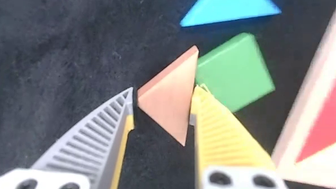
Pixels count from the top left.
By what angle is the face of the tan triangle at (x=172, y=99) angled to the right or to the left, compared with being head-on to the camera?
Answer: right by 13 degrees
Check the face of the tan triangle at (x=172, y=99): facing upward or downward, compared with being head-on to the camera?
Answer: down
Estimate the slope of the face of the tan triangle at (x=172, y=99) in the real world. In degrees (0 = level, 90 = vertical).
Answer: 5 degrees
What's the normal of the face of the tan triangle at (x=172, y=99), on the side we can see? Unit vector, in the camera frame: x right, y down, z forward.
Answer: [0.20, 0.34, -0.92]
